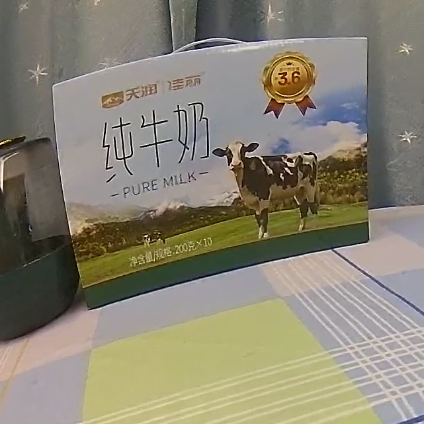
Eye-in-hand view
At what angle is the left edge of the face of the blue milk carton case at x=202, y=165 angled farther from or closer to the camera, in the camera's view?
Closer by 4°
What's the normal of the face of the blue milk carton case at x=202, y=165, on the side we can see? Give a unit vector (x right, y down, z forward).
x=0.10, y=0.13, z=-0.99
